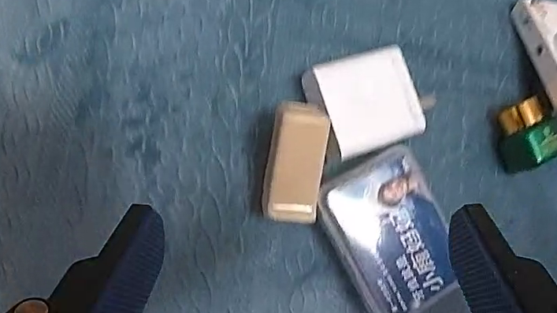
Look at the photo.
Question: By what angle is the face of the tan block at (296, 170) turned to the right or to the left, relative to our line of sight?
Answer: 12° right

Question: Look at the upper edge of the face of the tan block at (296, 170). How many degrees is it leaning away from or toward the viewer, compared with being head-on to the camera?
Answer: 14° toward

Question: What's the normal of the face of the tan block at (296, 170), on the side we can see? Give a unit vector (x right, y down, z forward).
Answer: [0.17, 0.21, -0.96]

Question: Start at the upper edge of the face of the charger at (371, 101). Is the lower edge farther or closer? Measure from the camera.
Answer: Closer

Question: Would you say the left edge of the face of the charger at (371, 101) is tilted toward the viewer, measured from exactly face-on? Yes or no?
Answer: Yes

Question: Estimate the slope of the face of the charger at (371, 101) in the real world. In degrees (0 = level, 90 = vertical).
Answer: 1°

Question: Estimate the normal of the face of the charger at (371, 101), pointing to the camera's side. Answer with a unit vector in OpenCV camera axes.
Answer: [0.17, -0.10, -0.98]

